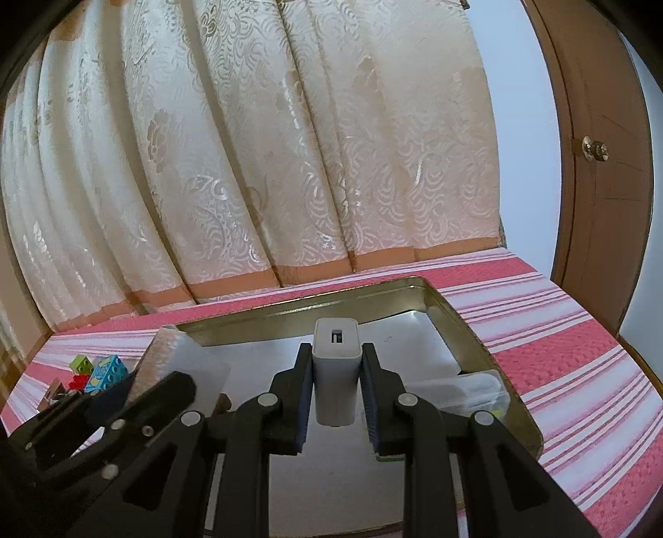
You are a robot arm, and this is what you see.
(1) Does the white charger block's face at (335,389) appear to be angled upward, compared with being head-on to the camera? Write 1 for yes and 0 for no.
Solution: 0
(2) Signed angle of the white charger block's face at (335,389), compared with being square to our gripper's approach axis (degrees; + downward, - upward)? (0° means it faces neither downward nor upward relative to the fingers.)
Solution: 3
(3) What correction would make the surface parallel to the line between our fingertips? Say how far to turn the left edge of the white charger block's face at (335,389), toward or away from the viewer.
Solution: Turn it toward the viewer by 1 degree
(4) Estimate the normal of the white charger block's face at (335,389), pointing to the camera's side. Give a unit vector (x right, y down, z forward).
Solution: (-0.02, 0.24, -0.97)
